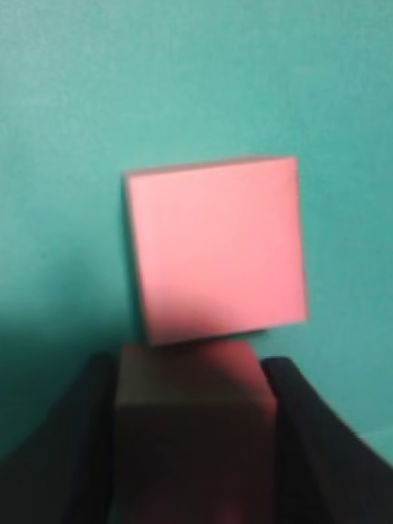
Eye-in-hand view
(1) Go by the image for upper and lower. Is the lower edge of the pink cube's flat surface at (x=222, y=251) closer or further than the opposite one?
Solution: Further.
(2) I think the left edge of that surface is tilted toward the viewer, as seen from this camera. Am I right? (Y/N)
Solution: Y
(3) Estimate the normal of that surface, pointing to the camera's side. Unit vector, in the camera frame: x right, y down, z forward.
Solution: (0.16, 0.22, -0.96)
